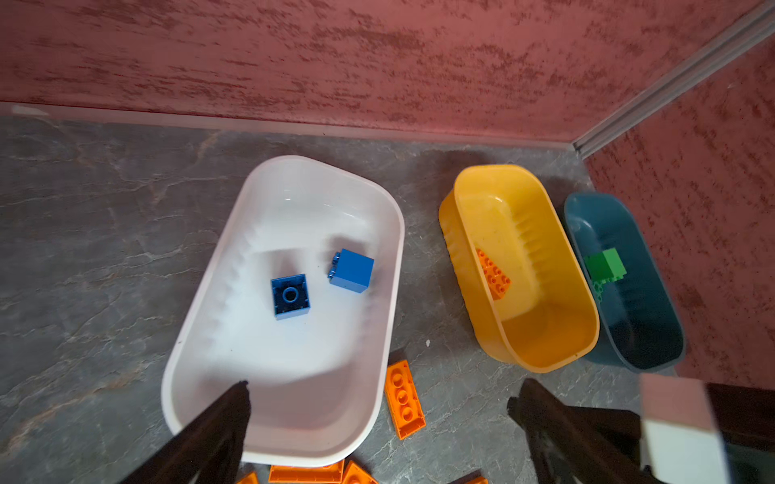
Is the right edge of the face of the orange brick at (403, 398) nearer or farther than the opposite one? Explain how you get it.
Normal (right, down, forward): (0.38, -0.33, -0.86)
Result: Farther.
